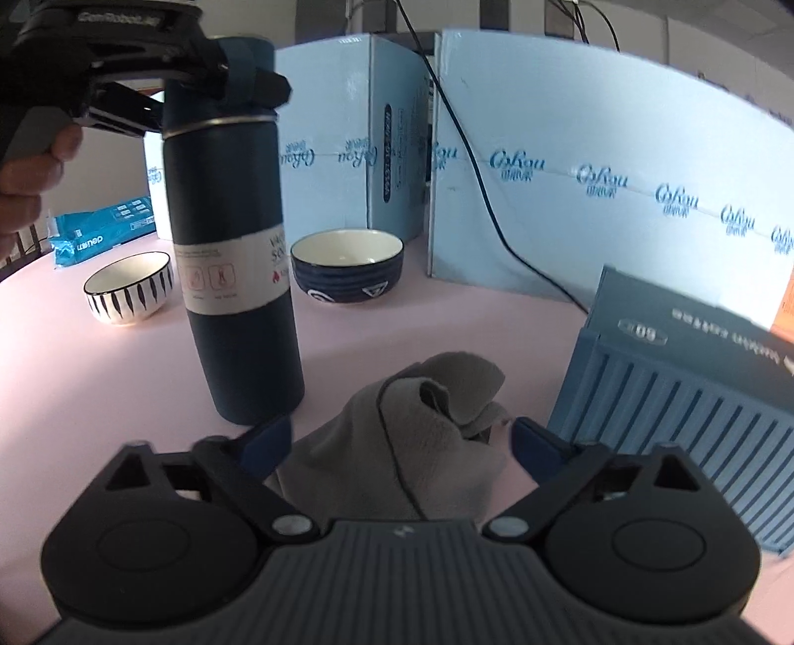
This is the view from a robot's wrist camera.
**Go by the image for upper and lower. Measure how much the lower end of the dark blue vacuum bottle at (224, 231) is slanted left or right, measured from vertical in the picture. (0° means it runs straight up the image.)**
right by 7 deg

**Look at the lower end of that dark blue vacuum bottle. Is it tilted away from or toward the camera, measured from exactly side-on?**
away from the camera

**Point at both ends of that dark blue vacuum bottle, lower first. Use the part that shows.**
(264, 422) and (217, 39)

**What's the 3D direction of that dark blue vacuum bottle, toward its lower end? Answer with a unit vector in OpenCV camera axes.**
(-0.05, 0.84, 0.53)

